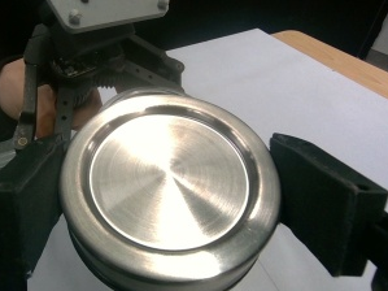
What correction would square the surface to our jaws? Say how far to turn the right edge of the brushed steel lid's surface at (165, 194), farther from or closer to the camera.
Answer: 0°.
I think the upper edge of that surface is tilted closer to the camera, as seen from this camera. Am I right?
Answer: No.
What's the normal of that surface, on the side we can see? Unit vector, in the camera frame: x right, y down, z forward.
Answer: x=0.16, y=-0.56, z=-0.81
